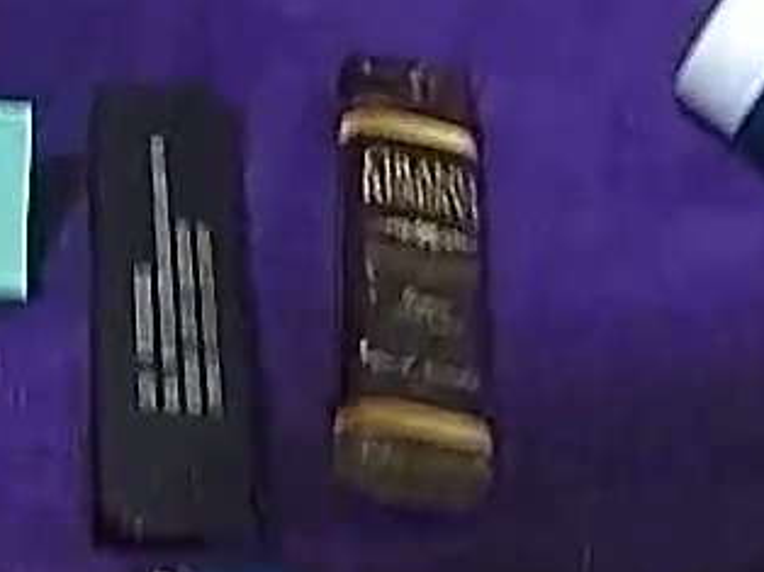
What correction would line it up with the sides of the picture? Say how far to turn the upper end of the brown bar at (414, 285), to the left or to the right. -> turn it 2° to the right
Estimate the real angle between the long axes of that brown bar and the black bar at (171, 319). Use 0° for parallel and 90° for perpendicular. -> 6°
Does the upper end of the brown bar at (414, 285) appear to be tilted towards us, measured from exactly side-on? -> no
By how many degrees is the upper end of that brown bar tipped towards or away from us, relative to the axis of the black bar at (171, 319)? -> 1° away from us
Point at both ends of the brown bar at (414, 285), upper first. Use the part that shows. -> (404, 59) and (420, 512)
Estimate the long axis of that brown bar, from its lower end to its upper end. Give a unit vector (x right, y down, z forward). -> [-0.01, -0.79, 0.61]
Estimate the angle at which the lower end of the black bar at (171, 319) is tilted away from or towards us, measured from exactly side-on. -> 37° towards us
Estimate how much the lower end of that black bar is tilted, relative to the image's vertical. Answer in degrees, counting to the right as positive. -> 2
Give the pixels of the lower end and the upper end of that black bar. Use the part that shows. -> (179, 553) and (163, 84)
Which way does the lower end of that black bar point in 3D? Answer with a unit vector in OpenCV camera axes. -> [0.11, 0.80, -0.60]
